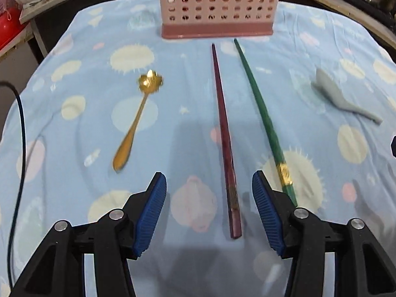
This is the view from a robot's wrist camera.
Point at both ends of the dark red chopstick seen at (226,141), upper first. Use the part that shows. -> (212,43) and (236,239)
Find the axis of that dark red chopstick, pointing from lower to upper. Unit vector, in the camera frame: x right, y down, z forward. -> (-0.02, -0.85, 0.52)
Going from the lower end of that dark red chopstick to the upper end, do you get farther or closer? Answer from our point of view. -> farther
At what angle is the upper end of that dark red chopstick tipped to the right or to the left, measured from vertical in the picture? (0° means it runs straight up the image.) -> 7 deg left
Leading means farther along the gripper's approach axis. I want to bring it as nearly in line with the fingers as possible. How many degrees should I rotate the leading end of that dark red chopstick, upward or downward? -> turn it 36 deg down
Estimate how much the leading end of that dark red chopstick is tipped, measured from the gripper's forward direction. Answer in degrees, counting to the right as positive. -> -4
